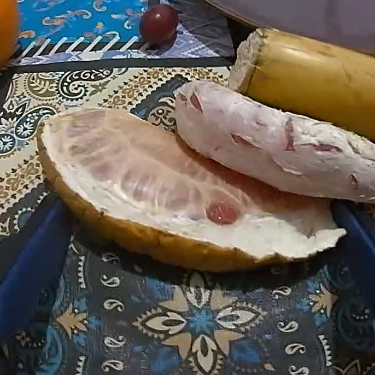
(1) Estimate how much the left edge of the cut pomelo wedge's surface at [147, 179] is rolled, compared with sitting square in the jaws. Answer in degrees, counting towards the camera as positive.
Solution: 7
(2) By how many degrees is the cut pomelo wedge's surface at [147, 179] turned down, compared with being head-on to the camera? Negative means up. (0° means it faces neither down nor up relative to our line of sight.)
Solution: -35
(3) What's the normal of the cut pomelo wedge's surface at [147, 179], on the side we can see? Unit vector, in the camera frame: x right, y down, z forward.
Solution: x=0.10, y=-0.55, z=-0.83
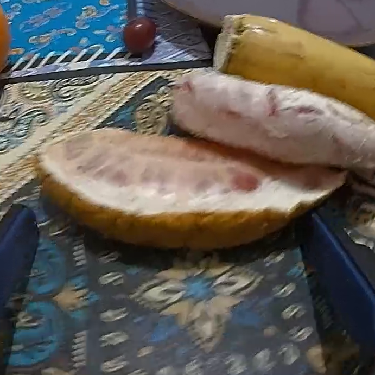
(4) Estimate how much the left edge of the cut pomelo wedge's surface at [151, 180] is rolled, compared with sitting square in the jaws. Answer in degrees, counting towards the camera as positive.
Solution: 0
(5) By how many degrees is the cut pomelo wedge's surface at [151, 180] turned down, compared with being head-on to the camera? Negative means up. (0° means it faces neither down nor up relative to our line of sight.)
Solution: -38
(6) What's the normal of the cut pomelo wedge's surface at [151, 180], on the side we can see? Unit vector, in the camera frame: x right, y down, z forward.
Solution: x=0.06, y=-0.60, z=-0.80
